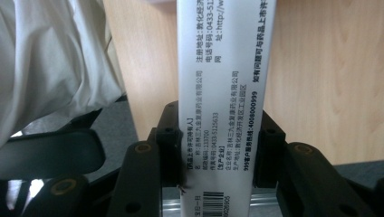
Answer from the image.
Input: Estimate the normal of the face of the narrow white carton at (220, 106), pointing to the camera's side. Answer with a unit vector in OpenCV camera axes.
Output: (-0.04, 0.31, -0.95)
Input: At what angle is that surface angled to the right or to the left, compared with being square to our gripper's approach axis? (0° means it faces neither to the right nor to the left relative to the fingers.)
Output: Left by 3 deg
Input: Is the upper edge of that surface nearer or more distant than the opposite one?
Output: Nearer
